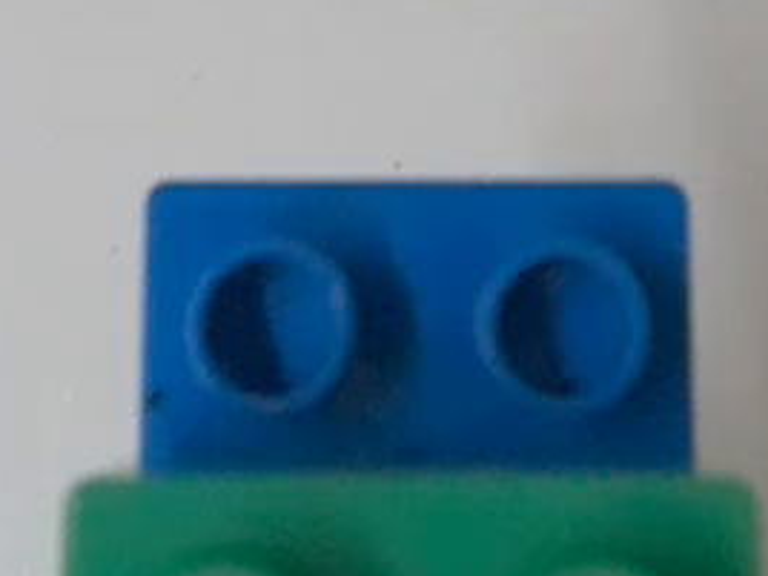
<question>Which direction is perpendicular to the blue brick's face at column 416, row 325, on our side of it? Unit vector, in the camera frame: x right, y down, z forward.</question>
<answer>[-0.01, 0.03, -1.00]</answer>
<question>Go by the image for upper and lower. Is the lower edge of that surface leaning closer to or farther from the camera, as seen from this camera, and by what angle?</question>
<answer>3° farther</answer>
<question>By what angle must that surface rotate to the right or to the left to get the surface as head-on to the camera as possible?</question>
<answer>turn it 1° left</answer>
